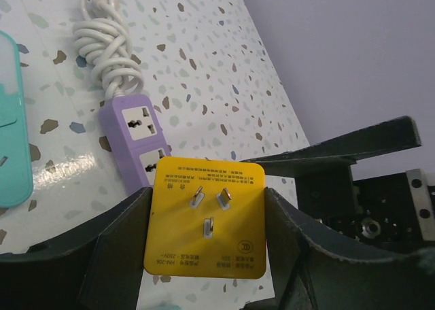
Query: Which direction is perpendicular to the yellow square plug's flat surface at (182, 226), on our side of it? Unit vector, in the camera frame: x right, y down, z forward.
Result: x=0.10, y=-0.30, z=-0.95
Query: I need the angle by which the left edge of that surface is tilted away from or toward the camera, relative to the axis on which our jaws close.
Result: Toward the camera by 5 degrees.
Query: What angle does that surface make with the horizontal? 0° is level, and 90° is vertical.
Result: 39 degrees.
